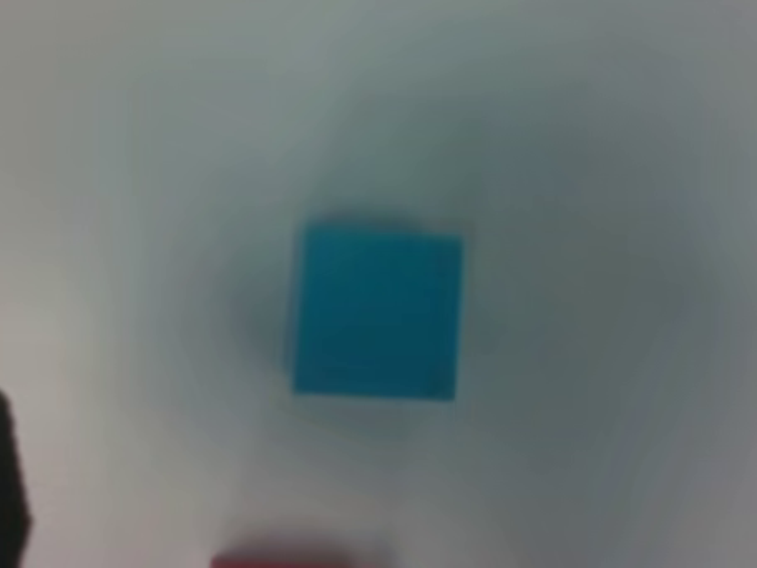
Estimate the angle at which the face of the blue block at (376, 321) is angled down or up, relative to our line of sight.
Up by 2°.
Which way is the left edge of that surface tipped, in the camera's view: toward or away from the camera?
Toward.
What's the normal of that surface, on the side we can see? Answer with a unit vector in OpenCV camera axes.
(0.15, -0.08, -0.99)
